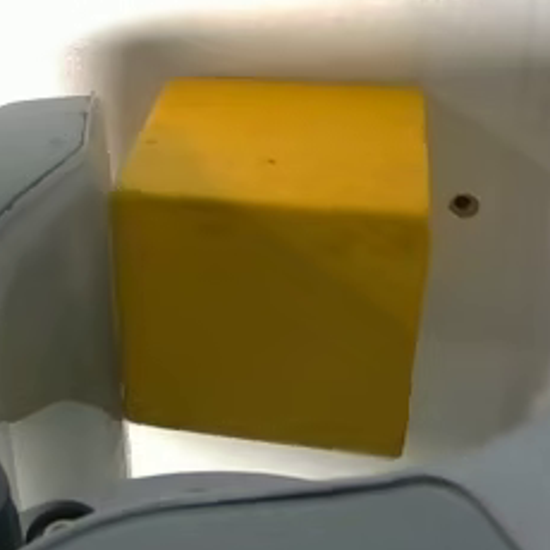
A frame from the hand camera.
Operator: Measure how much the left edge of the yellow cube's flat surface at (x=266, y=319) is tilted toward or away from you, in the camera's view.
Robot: away by 3°
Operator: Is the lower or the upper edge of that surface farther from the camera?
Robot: lower
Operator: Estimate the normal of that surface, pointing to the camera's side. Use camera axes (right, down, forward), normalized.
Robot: x=-0.04, y=0.46, z=-0.88
